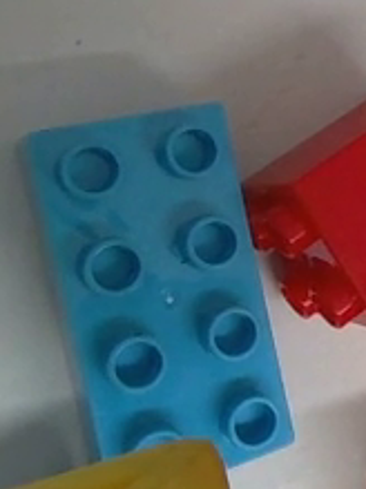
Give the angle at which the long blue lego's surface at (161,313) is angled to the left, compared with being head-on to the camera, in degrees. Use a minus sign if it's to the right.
-12
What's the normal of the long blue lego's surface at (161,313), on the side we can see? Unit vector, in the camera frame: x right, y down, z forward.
x=0.23, y=0.03, z=-0.97
